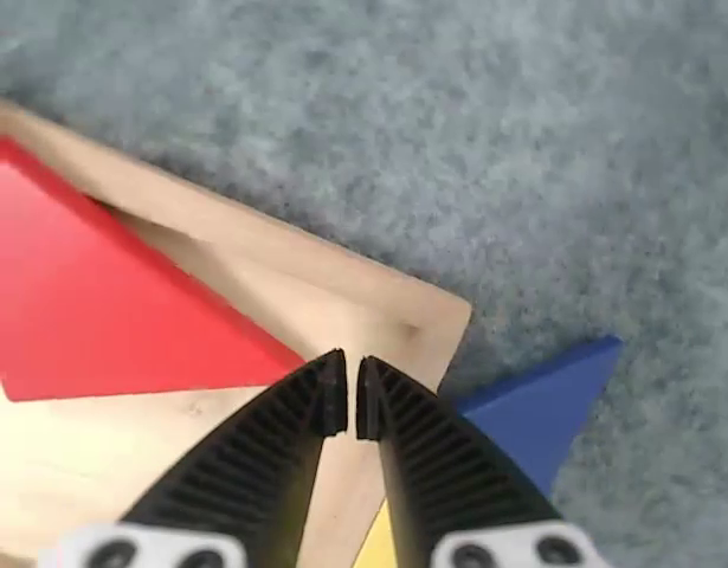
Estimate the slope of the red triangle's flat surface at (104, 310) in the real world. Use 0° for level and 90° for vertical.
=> 6 deg
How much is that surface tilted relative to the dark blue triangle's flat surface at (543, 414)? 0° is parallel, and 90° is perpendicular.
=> 4 deg
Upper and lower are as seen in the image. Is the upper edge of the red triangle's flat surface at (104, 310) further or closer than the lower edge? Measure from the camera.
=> closer
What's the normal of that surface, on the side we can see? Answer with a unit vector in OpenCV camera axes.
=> x=0.07, y=0.38, z=-0.92
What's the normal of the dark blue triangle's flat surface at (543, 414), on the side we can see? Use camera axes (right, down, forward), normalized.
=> x=0.09, y=0.32, z=-0.94
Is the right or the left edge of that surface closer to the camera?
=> left
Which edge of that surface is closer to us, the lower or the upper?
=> upper
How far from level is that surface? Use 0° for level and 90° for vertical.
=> 3 deg
